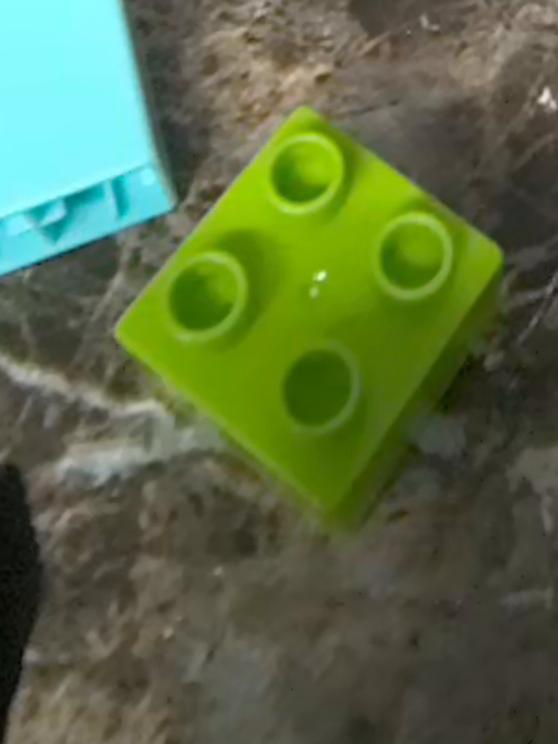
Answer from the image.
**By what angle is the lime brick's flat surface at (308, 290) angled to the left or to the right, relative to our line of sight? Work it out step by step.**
Normal (right, down, forward): [-0.11, -0.24, -0.96]
Result: left by 5°

